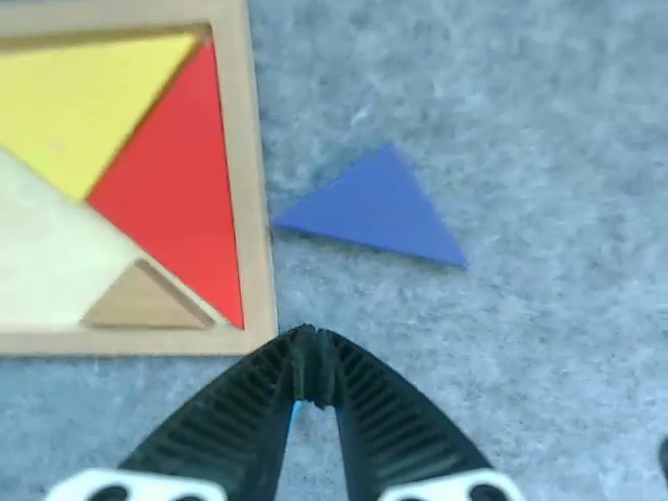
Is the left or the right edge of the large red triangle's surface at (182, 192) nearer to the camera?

Right

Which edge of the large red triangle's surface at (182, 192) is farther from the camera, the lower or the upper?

Lower

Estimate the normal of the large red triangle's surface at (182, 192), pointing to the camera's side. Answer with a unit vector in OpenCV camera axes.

(-0.07, 0.27, -0.96)

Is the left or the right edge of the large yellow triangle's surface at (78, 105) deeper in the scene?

Left

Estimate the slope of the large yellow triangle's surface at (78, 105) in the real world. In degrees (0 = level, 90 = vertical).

1°

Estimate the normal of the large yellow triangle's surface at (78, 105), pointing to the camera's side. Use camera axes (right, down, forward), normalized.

(-0.10, 0.25, -0.96)

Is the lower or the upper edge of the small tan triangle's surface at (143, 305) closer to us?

Upper

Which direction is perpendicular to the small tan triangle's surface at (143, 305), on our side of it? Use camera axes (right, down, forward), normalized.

(-0.06, 0.28, -0.96)

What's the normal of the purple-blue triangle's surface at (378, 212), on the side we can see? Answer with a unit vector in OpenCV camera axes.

(-0.11, 0.25, -0.96)

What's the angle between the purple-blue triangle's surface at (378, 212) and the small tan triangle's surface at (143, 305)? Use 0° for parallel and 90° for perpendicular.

3°

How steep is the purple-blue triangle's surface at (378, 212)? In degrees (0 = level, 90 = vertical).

1°

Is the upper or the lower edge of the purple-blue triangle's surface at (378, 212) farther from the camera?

Lower

